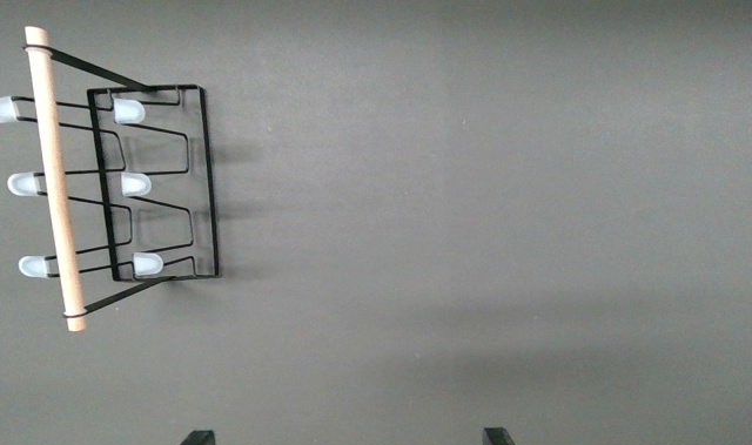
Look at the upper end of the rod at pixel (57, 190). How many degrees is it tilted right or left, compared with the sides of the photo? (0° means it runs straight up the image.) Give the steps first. Ends: upper (33, 27); lower (76, 331)
Result: left by 8 degrees
